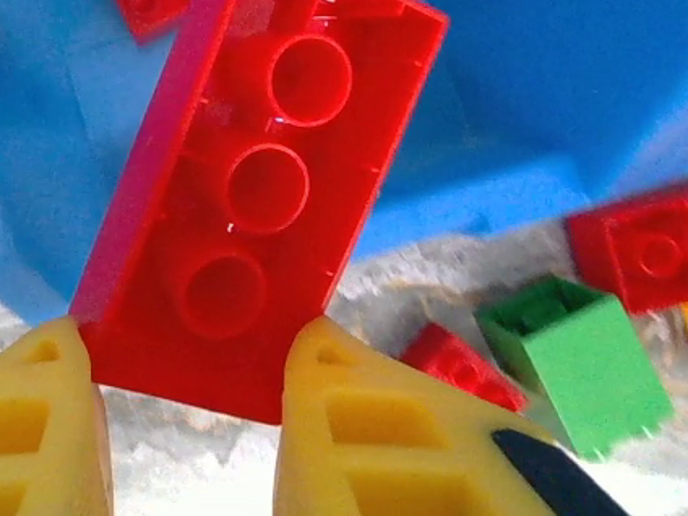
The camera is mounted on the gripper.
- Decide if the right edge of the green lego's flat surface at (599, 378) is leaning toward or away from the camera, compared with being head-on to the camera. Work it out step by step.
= Normal (right, down, forward): [0.23, 0.14, -0.96]
Result: away from the camera
